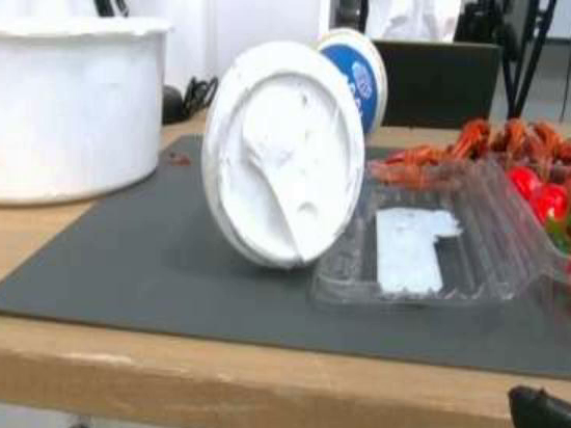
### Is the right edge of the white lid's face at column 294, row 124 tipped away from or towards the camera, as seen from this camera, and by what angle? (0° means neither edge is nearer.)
9° away

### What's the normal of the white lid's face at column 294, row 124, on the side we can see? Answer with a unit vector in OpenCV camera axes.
(0.14, 0.13, -0.98)

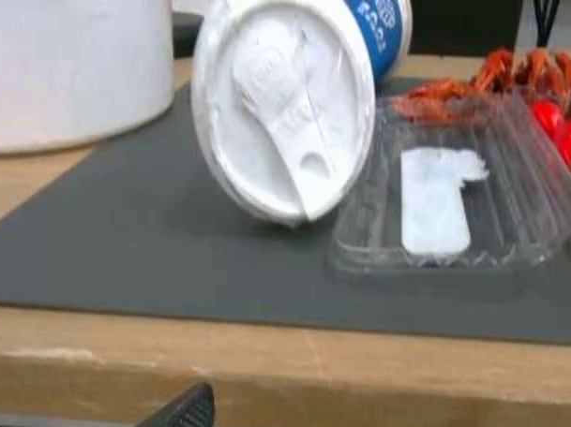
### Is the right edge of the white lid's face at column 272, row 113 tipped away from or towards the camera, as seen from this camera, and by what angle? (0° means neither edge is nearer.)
1° towards

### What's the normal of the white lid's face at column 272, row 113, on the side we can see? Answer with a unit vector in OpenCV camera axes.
(0.00, 0.24, -0.97)

